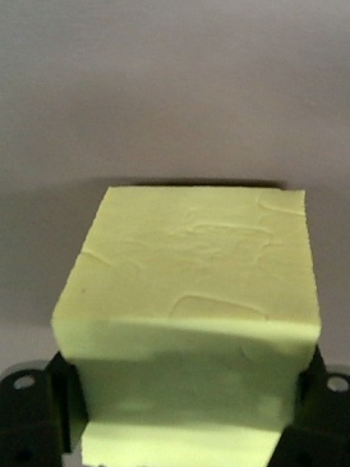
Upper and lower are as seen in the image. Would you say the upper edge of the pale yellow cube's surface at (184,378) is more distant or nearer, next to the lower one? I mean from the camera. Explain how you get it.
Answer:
Normal (right, down, forward): (-0.11, 0.56, -0.82)
Result: nearer
